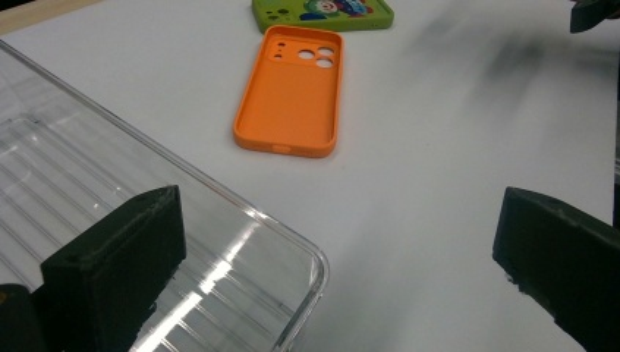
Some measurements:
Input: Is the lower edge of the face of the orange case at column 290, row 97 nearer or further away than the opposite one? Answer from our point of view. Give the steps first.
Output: Normal (right, down, forward): (0.09, -0.60, -0.80)
Result: Nearer
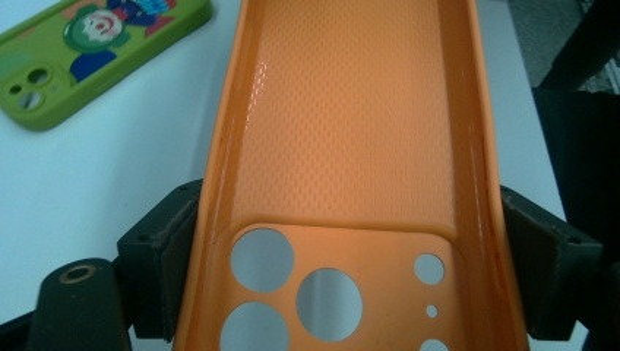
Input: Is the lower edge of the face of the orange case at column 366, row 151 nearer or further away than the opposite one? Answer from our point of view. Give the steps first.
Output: Normal (right, down, forward): (-0.03, -0.35, -0.94)
Result: Nearer
